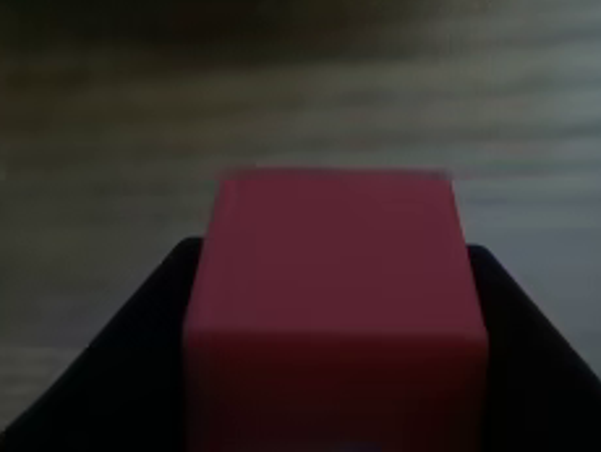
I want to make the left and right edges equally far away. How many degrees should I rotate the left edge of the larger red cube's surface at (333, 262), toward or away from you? turn it 7° away from me
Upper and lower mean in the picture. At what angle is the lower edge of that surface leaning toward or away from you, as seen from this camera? 50° toward
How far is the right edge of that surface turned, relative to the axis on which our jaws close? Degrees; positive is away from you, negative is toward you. 5
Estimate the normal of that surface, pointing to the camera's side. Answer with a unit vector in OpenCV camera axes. (0.06, -0.79, -0.62)
